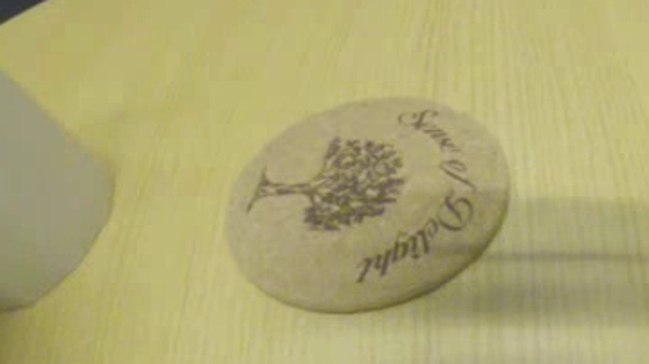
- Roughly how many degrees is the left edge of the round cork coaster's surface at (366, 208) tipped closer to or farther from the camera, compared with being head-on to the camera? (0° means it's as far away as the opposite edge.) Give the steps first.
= Normal (right, down, forward): [-0.22, -0.63, -0.74]
Result: farther from the camera by 12°
